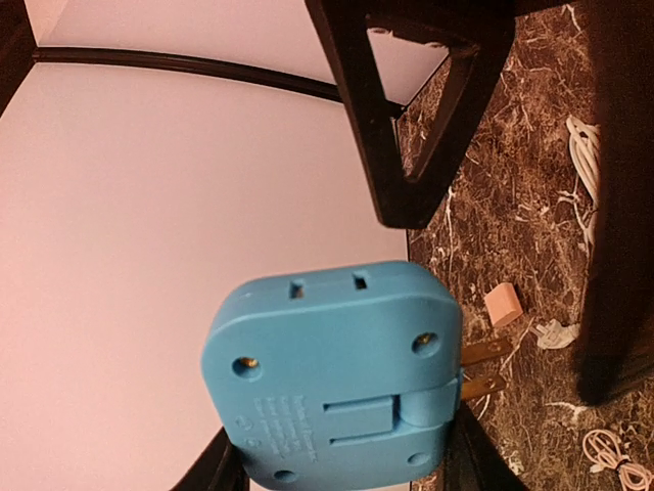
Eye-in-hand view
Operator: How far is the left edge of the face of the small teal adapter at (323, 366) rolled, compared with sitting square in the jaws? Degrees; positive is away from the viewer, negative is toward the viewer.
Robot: -3
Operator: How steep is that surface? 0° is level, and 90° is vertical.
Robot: 80°
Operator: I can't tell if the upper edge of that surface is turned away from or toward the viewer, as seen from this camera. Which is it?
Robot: toward
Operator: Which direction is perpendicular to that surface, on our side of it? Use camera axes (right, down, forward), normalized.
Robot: x=0.06, y=0.33, z=-0.94
